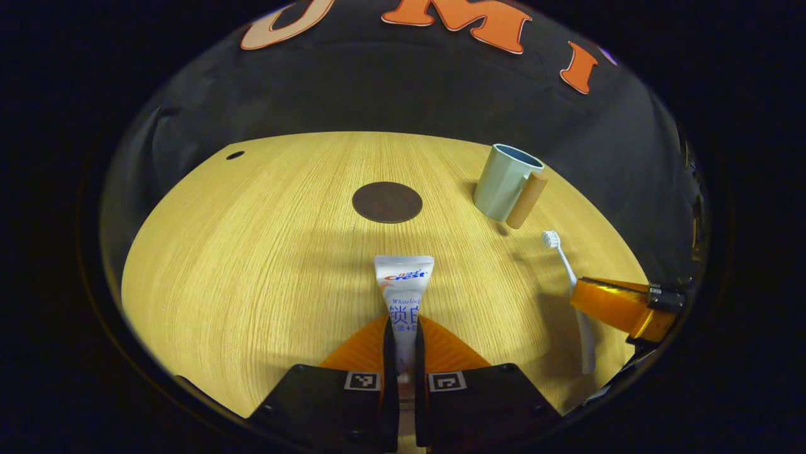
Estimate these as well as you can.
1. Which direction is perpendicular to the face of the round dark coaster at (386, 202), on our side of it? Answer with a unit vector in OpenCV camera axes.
x=0.13, y=-0.67, z=-0.73
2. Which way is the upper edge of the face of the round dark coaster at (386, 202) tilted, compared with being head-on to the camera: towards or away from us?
Away
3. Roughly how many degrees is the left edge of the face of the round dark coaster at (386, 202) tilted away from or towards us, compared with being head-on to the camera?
6° towards
